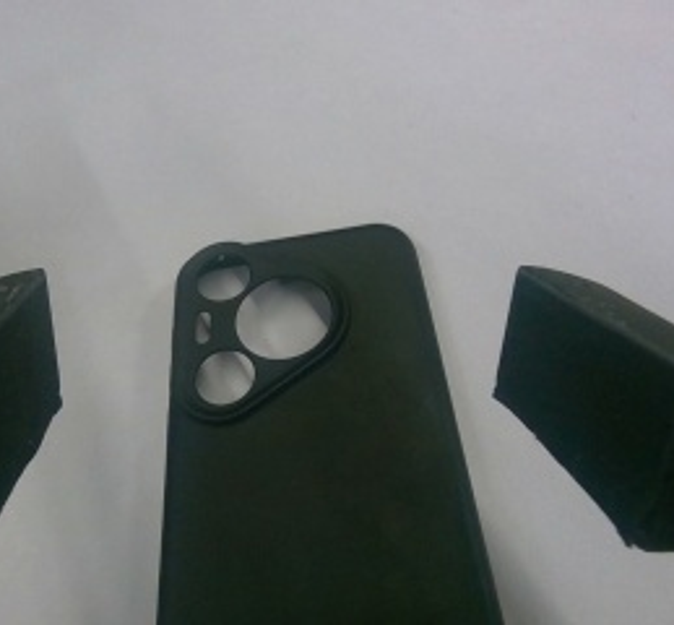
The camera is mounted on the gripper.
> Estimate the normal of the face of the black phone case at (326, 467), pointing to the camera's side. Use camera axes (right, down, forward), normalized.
[-0.08, -0.54, -0.84]
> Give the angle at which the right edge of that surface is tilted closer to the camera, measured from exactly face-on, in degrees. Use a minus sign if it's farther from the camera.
5
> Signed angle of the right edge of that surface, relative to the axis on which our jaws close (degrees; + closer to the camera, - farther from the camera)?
13
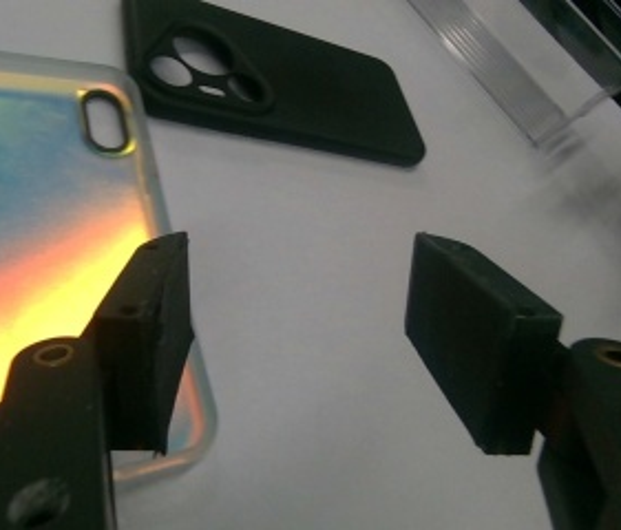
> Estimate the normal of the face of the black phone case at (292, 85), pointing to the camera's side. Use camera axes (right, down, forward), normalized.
[0.53, -0.45, -0.72]
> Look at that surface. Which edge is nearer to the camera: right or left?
Left
